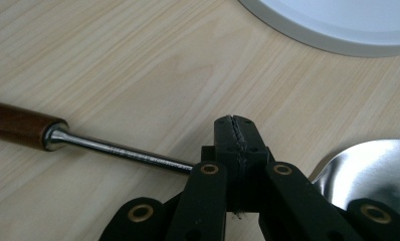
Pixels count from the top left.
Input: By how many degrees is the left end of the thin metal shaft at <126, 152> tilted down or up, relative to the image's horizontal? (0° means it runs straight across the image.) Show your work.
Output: Ends: left <46, 133>; right <192, 168>
Result: up by 14 degrees
